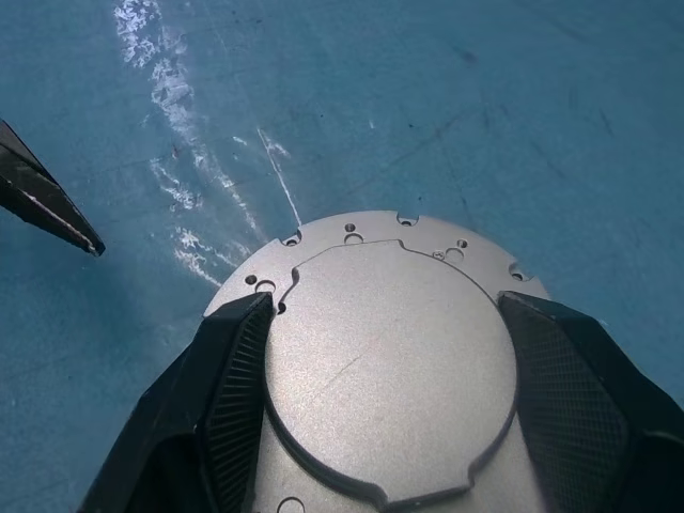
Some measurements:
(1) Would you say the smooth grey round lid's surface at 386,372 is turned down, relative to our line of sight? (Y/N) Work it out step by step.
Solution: Normal (right, down, forward): (0.00, -0.63, -0.78)
Result: N
